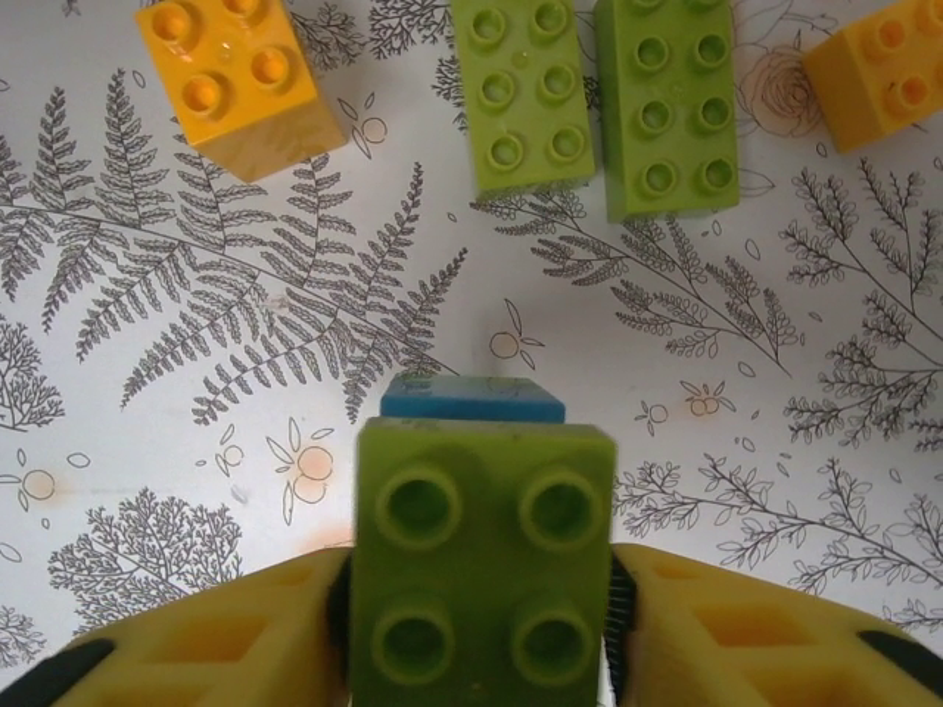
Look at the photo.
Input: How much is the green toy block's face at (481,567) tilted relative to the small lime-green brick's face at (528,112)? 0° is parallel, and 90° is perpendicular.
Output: 3°
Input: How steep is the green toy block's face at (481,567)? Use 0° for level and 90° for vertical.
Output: 3°
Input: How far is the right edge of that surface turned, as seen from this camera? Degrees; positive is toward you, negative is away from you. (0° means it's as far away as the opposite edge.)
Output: -2
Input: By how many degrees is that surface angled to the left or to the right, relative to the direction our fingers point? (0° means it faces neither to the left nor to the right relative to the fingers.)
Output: 2° to the right
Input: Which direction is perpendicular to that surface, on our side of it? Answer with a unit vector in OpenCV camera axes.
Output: [0.02, 0.02, -1.00]
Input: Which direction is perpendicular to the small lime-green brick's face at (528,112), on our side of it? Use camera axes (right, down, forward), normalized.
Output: [0.03, 0.07, -1.00]
